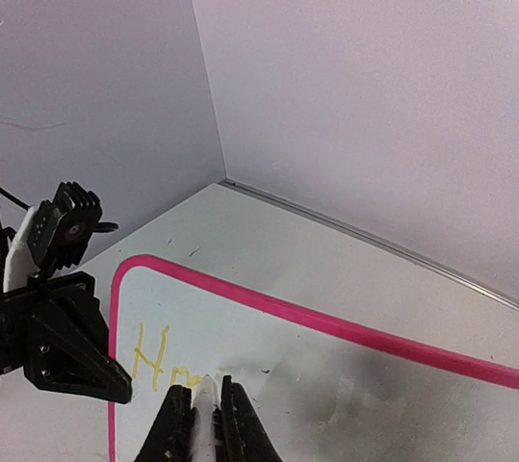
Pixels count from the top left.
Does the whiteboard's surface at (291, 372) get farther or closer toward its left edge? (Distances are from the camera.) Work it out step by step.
Normal (right, down, forward): x=-0.41, y=0.06, z=-0.91
Result: Farther
